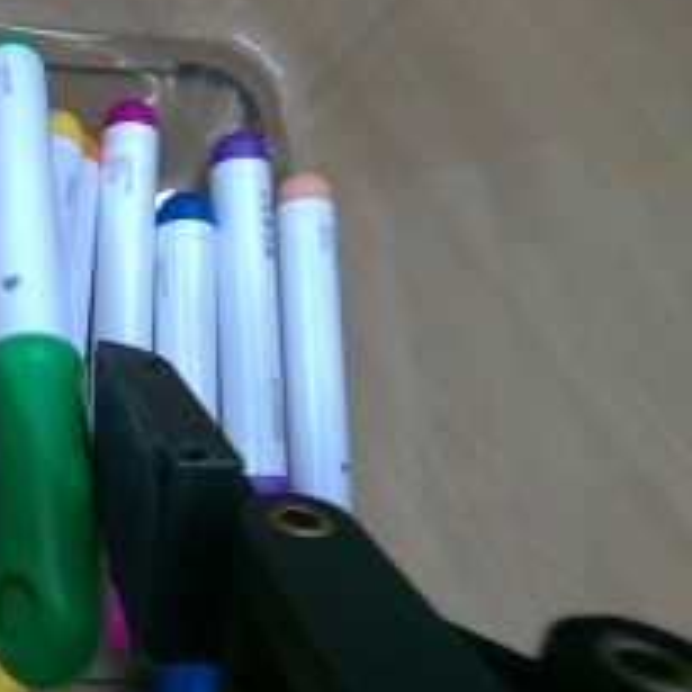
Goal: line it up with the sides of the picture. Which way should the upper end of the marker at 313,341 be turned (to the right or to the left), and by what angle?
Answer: turn it right by 3°
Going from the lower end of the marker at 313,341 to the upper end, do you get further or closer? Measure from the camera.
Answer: further
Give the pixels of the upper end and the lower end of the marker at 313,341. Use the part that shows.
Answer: 304,175 and 321,507
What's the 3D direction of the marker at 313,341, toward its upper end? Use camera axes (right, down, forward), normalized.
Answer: (-0.06, -0.96, 0.27)
